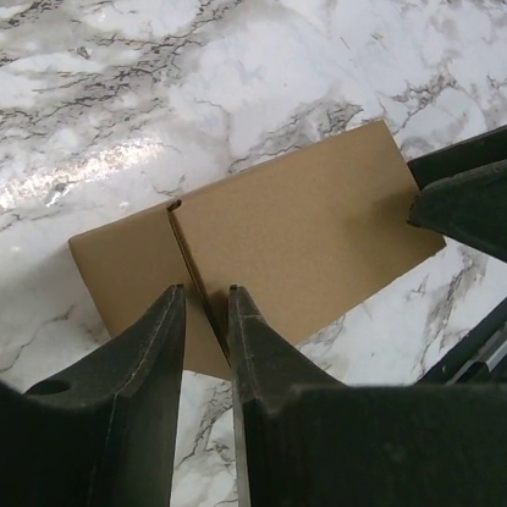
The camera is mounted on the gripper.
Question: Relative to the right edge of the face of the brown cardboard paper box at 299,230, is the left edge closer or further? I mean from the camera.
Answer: Closer.

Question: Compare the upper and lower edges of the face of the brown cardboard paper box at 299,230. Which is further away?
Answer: The upper edge.

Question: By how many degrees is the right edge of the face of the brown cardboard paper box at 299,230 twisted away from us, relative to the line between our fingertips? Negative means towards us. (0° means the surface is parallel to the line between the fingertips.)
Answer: 29

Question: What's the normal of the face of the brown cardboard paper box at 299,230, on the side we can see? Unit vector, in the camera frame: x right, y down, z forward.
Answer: x=0.52, y=-0.11, z=-0.84

